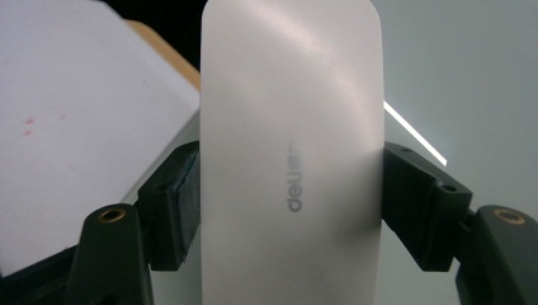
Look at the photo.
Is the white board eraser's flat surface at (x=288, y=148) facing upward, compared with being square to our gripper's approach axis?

Yes.

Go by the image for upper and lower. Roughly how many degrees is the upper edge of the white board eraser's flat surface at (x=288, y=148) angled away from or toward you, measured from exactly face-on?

3° toward.

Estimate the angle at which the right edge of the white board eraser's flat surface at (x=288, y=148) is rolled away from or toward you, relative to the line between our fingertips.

1° away.

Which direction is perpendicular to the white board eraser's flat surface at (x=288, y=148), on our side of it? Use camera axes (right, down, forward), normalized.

(0.03, 0.07, -1.00)

